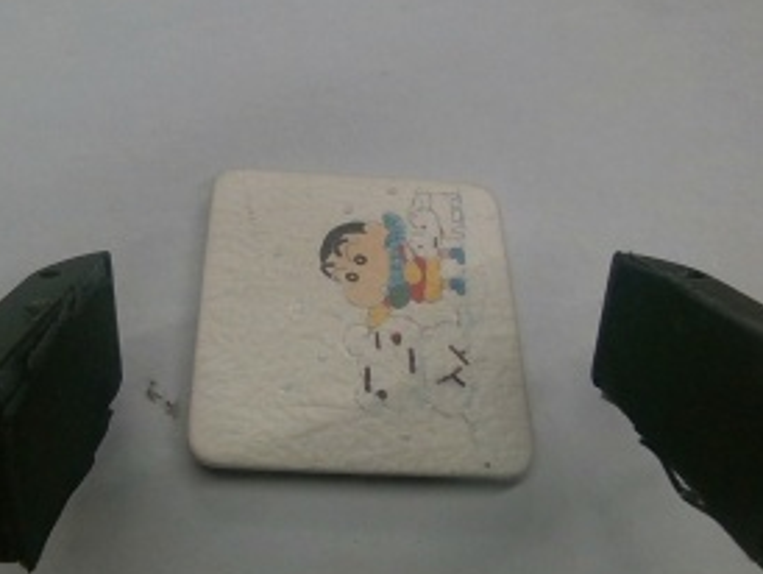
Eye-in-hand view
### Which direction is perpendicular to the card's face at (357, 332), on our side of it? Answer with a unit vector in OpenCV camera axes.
x=0.19, y=-0.43, z=-0.88

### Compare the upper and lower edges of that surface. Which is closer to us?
Lower.

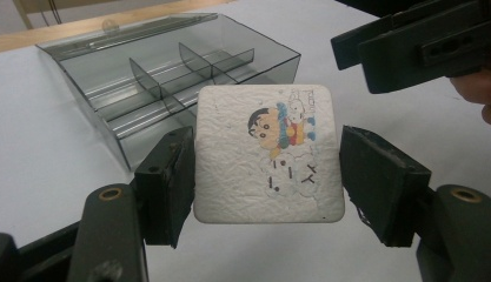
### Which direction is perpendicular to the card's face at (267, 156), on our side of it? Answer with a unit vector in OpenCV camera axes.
x=0.01, y=-0.27, z=-0.96

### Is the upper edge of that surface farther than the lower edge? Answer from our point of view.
Yes.

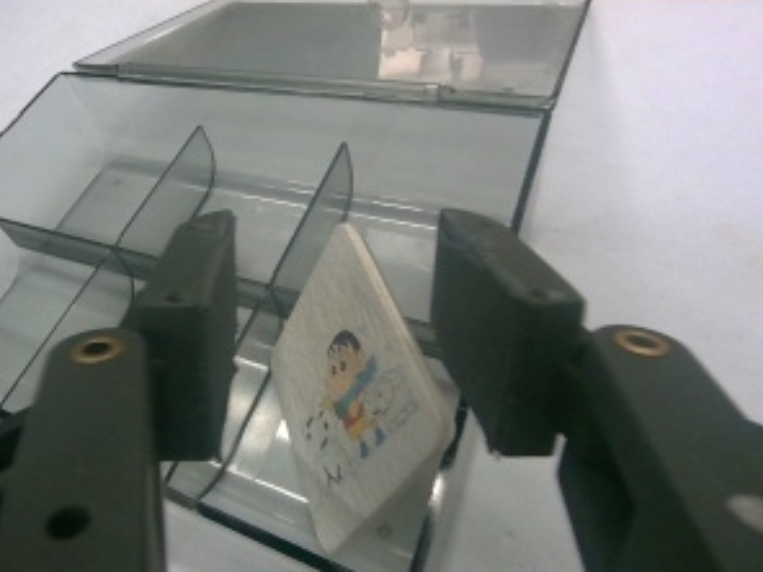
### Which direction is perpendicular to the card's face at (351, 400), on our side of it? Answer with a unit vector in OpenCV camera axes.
x=-0.81, y=-0.05, z=-0.58

